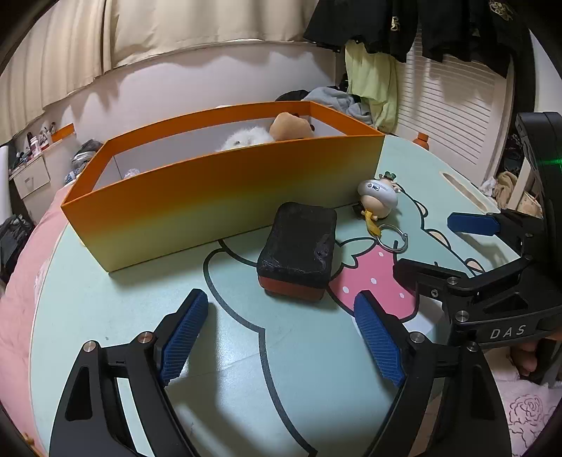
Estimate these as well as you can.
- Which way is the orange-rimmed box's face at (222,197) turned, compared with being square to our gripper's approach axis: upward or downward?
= Downward
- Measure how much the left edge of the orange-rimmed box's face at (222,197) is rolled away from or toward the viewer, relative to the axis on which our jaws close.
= Toward the viewer by 22°
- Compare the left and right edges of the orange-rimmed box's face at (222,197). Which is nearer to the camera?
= The left edge
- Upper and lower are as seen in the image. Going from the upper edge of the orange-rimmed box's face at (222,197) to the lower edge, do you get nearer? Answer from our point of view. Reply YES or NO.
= NO
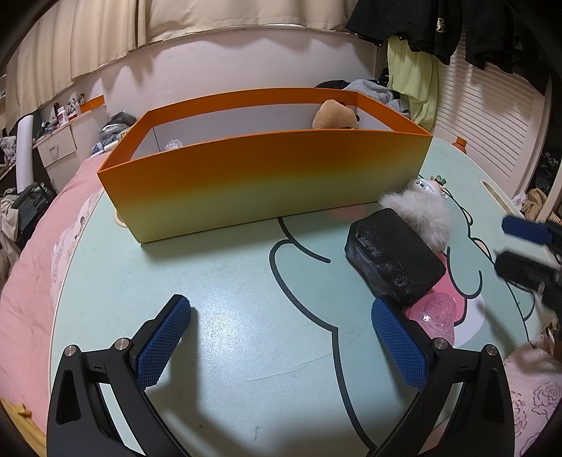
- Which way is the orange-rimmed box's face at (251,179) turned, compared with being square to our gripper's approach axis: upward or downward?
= Downward
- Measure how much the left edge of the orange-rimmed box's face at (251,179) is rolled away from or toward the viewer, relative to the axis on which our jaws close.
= Toward the viewer by 14°
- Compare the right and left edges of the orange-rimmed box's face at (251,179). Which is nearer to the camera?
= The left edge
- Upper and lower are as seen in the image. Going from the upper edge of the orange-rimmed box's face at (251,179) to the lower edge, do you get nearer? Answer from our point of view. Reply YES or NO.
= NO
